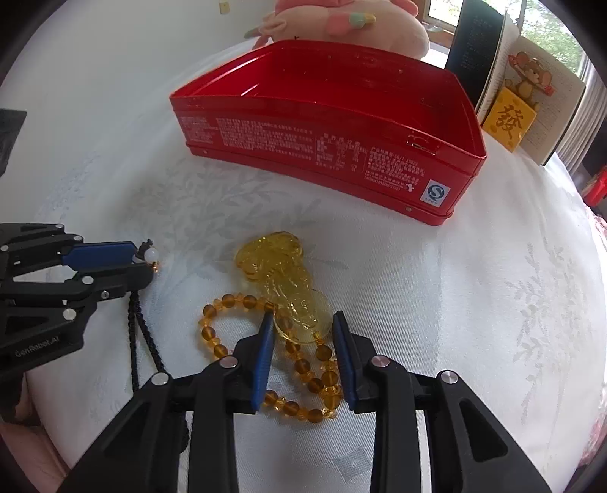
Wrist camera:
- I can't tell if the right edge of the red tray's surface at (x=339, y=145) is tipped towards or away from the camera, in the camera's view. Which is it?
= Towards the camera.
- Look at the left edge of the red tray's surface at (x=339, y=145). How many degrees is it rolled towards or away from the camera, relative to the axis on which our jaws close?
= 24° away from the camera.
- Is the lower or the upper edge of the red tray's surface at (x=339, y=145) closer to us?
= The upper edge.
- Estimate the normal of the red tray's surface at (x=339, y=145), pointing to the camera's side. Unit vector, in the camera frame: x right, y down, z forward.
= x=-0.40, y=0.79, z=-0.46
